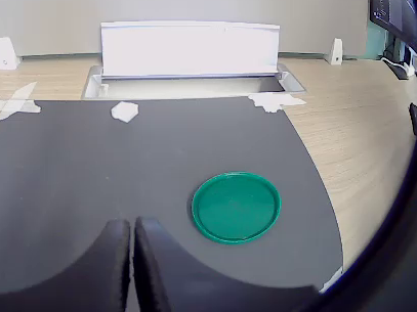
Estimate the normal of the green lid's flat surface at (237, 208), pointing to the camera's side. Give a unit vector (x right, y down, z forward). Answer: [0.10, -0.71, -0.69]
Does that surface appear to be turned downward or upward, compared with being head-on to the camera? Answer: up
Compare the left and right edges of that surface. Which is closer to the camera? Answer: left
